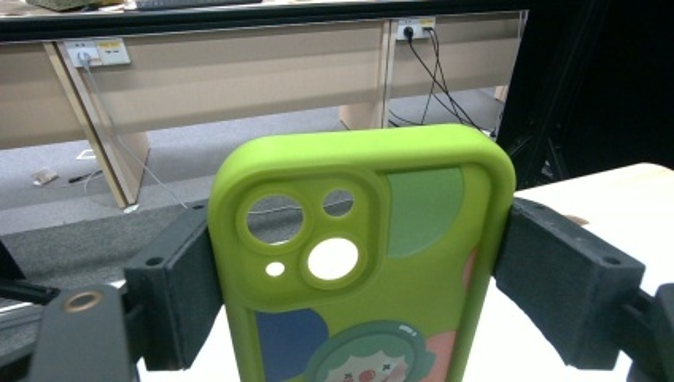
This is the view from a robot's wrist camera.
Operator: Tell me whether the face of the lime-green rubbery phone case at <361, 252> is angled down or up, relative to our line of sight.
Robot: down
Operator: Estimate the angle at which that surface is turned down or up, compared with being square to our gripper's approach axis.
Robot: down by 6 degrees
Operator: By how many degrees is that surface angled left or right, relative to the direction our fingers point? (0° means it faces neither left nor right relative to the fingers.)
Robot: right by 9 degrees
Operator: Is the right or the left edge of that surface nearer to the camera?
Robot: left
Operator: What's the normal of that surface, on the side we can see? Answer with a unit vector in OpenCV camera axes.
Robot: [0.17, 0.40, -0.90]
